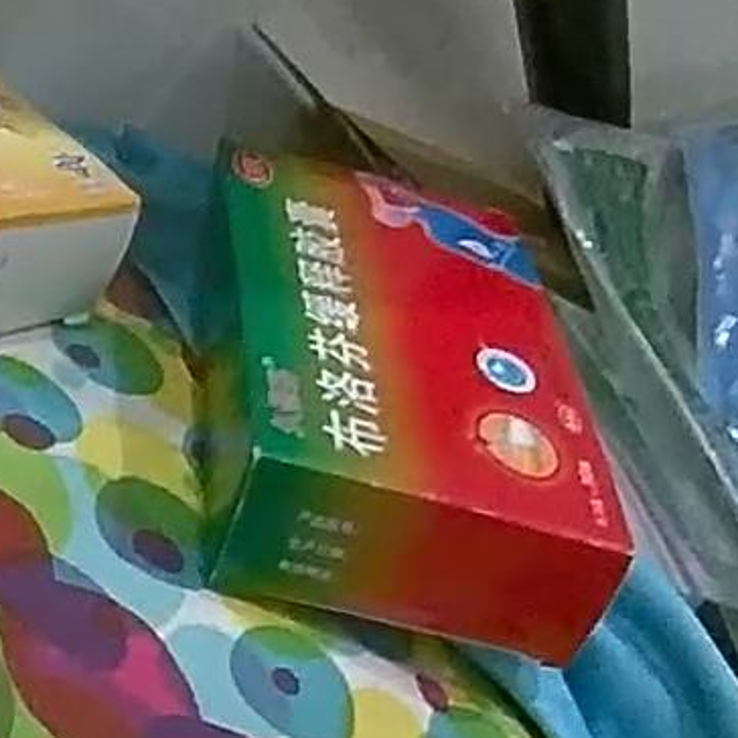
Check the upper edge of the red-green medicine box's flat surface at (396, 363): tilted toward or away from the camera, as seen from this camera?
Away
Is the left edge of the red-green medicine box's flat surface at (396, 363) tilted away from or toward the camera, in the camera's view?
Toward
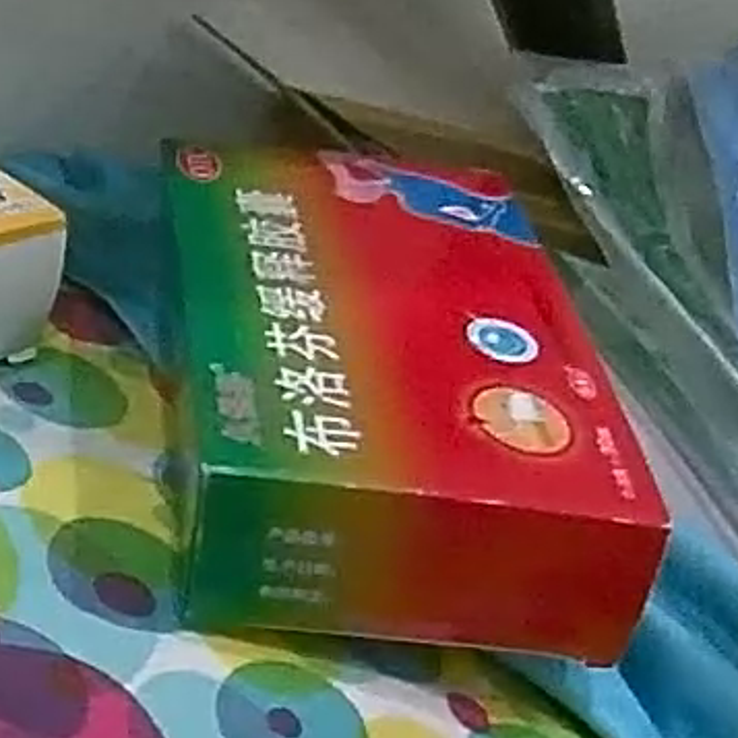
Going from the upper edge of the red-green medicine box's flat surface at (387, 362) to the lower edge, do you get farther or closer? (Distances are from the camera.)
Closer
